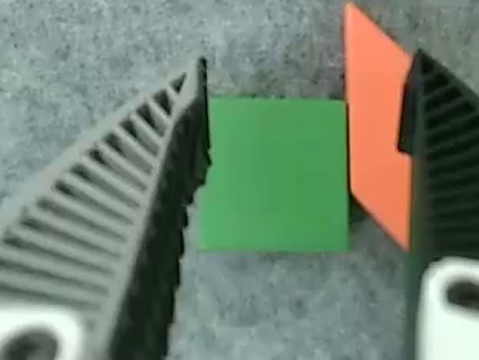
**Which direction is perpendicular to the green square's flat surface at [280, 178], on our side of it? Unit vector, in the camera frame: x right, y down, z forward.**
x=-0.03, y=0.03, z=-1.00

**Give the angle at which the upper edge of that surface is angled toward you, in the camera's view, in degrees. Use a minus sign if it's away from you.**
2

